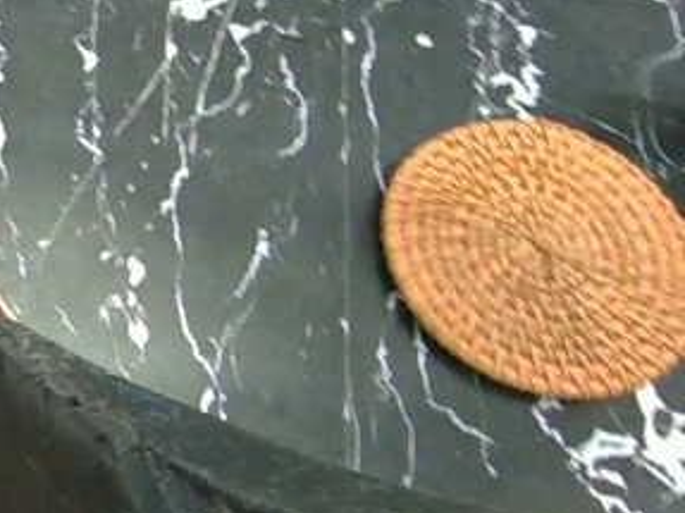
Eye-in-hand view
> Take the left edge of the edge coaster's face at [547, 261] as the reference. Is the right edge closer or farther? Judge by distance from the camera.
farther
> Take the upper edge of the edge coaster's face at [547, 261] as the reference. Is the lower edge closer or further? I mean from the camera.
closer
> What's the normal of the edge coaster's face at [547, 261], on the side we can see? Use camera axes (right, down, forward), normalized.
(0.48, -0.30, -0.82)
